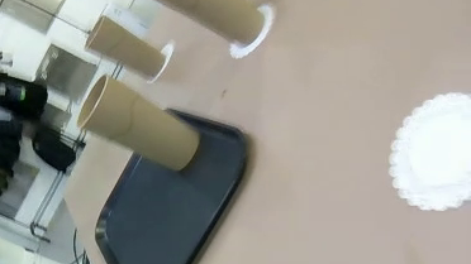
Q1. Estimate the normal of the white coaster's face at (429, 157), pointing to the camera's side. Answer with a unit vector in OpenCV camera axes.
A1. x=-0.73, y=-0.48, z=-0.48

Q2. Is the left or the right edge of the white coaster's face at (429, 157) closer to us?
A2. Right

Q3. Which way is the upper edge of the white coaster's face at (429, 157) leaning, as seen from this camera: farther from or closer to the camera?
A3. Farther

